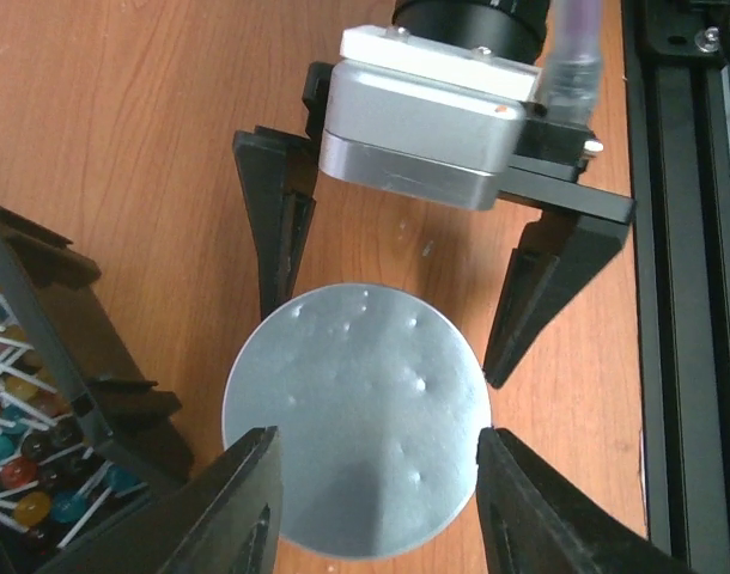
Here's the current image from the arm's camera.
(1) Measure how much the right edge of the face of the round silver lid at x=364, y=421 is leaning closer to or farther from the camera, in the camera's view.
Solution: Closer to the camera by 4 deg
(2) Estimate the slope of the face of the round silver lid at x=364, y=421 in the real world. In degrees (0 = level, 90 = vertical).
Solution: 2 deg
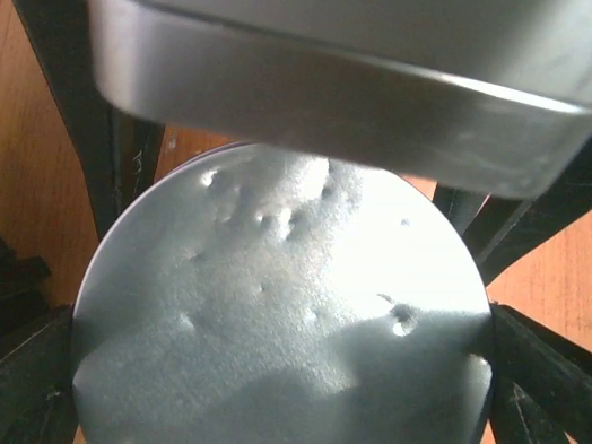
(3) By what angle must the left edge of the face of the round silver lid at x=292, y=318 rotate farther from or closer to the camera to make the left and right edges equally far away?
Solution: Turn it farther from the camera by 2 deg
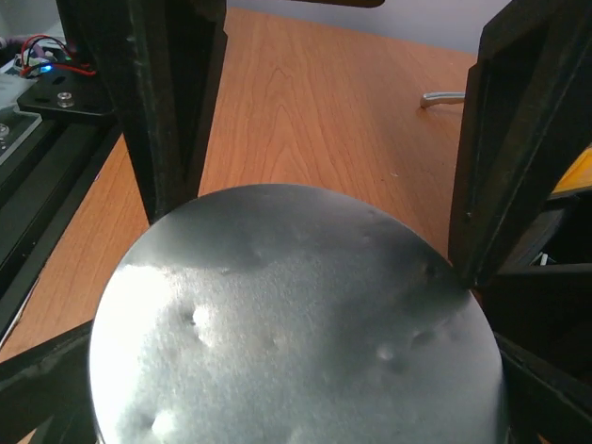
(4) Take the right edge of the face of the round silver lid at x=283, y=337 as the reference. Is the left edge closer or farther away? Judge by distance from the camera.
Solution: Closer
